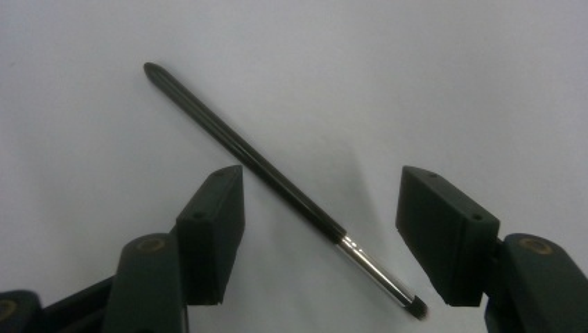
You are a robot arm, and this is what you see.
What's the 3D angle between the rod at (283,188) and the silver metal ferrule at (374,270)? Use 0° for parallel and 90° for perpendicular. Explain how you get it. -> Ends: right (426,315); left (145,63)
Axis, left to right (right, down, forward): [0.73, 0.67, 0.14]
Other ends: right (410,303); left (341,240)
Other axis, left to right: [0.73, 0.68, 0.06]
Result: 4 degrees
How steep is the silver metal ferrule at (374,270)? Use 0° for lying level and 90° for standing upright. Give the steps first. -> Ends: left (341,240); right (410,303)
Axis, right to left (right, down, forward): [-0.73, -0.68, -0.06]
Up: [0.09, 0.06, -0.99]
Result: 3 degrees
